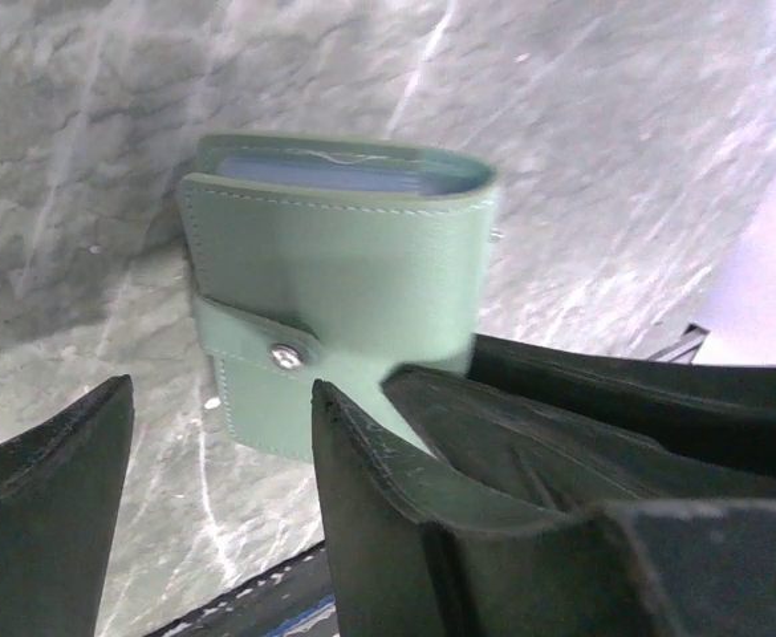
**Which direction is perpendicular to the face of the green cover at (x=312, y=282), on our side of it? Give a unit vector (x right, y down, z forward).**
[-0.25, 0.62, -0.74]

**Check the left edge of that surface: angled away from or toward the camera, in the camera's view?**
away

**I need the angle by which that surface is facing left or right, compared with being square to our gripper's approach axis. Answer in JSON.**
{"direction": "left", "degrees": 25}

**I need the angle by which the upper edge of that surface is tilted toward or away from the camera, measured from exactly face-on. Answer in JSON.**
{"direction": "toward", "degrees": 38}

